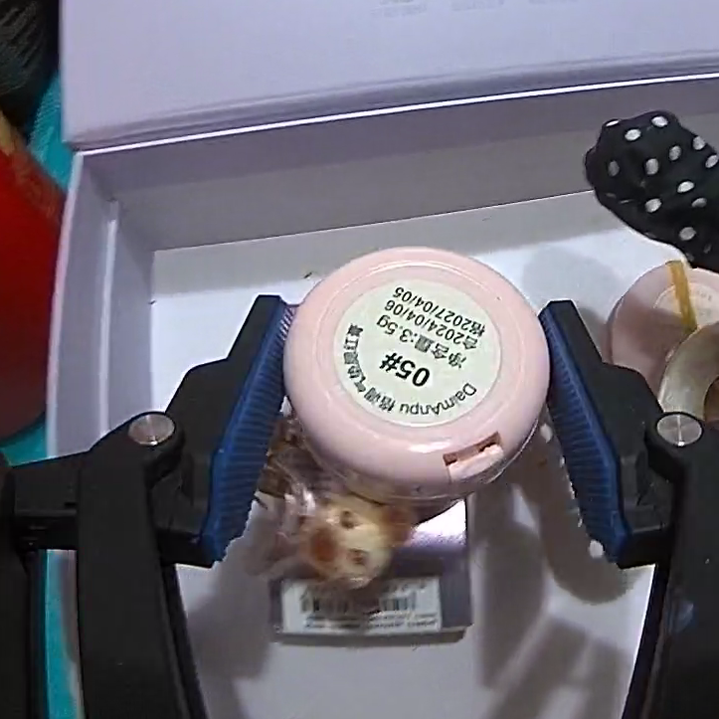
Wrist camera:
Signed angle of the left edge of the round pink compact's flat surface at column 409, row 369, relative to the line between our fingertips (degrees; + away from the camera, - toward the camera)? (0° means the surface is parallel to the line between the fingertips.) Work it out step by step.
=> Normal (right, down, forward): [-0.03, -0.34, -0.94]
Line between the fingertips: [1.00, 0.01, -0.06]
Result: -1
